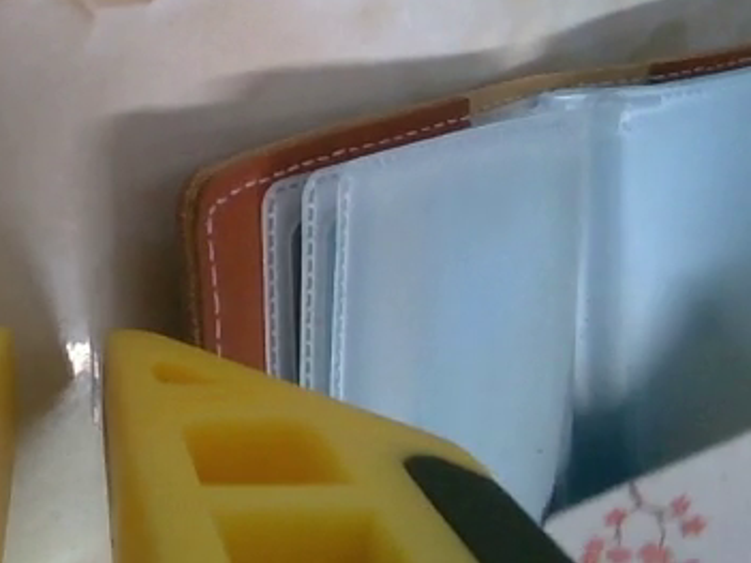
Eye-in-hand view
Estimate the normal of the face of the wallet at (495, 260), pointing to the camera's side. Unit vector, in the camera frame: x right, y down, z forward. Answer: x=0.73, y=0.27, z=-0.63
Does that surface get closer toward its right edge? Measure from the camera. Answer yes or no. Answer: no
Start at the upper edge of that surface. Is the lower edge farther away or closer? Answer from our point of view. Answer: farther away
